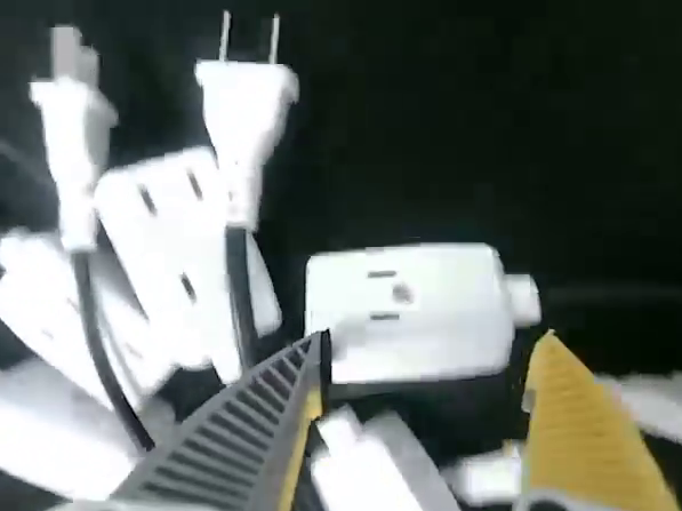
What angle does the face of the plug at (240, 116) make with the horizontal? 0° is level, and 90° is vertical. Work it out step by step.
Normal (right, down, forward): (0.00, 0.14, -0.99)
Up: (-0.11, 0.21, -0.97)
Result: 8 deg
